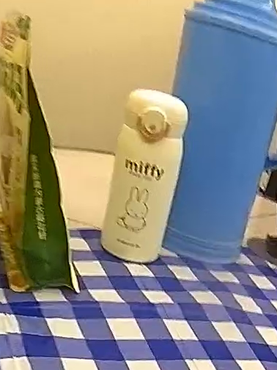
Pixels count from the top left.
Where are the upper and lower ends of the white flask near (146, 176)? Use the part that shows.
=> (161, 91) and (128, 262)
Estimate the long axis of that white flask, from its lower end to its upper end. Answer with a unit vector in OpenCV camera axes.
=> [0.20, -0.93, -0.32]
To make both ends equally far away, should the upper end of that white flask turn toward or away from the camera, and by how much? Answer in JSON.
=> {"turn": "away", "degrees": 18}
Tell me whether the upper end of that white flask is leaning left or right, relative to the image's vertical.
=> right
